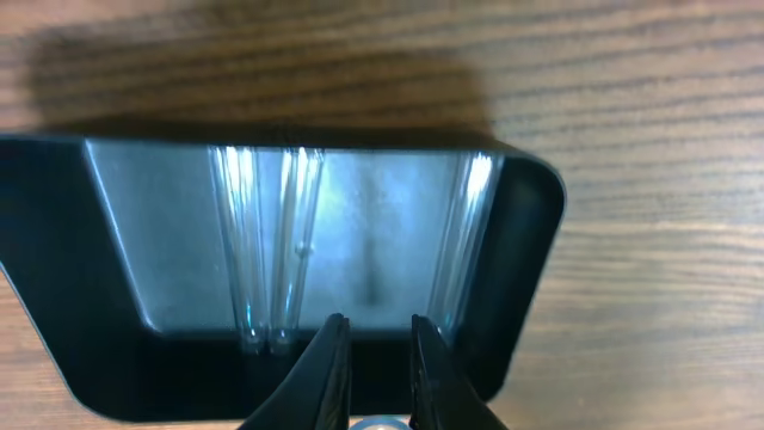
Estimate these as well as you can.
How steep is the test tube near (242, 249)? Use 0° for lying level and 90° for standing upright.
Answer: 1 deg.
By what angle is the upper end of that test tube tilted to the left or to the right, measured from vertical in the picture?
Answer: To the left by 7 deg.
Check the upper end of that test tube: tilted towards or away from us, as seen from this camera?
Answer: Towards us.
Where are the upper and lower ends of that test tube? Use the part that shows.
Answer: (229, 146) and (256, 353)
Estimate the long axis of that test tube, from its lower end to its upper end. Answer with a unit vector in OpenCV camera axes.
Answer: [0.06, -0.88, -0.47]
